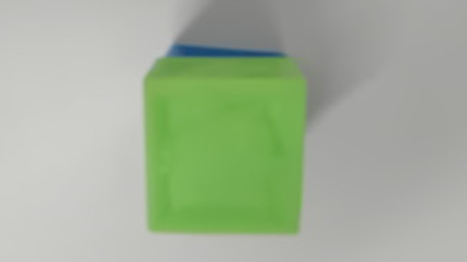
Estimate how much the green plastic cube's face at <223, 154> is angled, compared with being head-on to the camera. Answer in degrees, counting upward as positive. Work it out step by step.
Normal (right, down, forward): [0.04, 0.23, -0.97]
Result: -15
